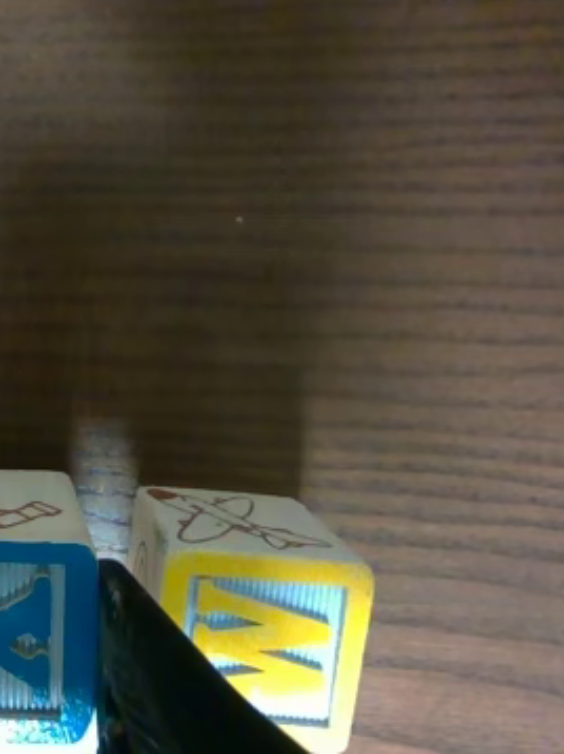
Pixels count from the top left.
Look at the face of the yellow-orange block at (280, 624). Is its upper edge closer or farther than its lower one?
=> closer
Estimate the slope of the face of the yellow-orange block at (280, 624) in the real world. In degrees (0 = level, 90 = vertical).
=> 1°
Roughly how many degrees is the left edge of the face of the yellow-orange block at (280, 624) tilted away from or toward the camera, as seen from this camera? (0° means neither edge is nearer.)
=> toward by 20°
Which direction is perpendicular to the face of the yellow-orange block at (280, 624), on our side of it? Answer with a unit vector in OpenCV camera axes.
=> [0.34, 0.14, -0.93]
